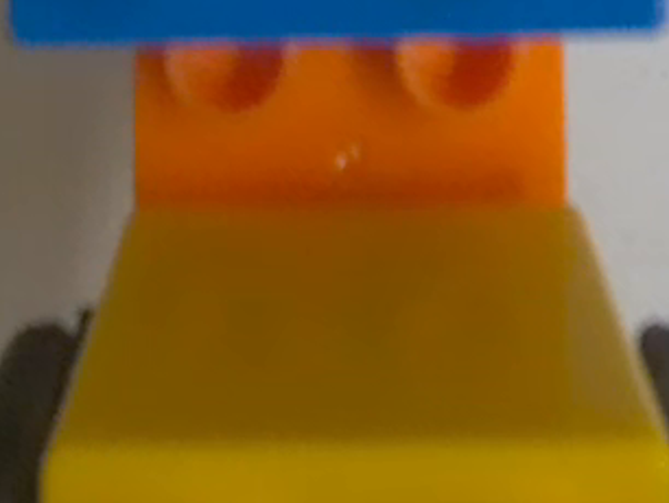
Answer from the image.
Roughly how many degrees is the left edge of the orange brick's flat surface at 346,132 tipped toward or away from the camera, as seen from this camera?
2 deg away
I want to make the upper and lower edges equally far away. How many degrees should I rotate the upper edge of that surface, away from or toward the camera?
Turn it 16 deg away from the camera
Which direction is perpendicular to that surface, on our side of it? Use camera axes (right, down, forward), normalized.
x=-0.03, y=0.34, z=-0.94
